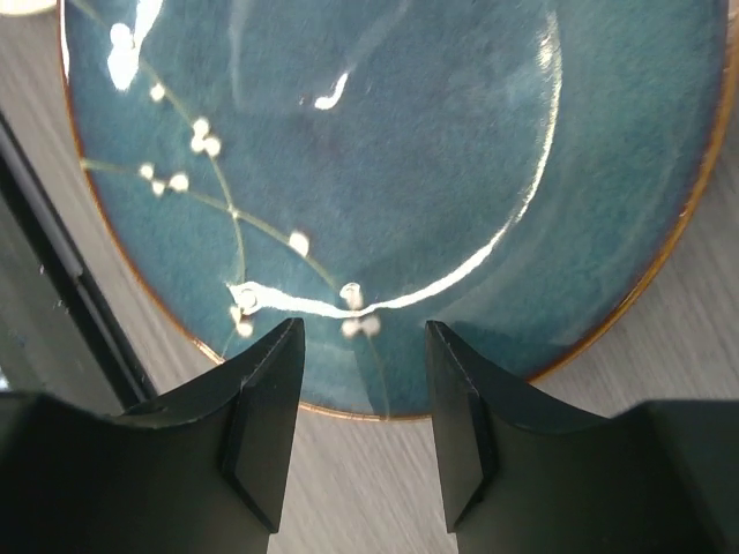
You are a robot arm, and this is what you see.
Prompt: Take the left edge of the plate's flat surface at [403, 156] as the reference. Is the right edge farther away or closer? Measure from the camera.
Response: Closer

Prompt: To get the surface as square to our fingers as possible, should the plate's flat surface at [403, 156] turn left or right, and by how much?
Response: Turn it right by 27 deg

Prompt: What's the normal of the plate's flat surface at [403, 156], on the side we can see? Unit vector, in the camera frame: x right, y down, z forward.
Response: (-0.39, 0.26, -0.88)

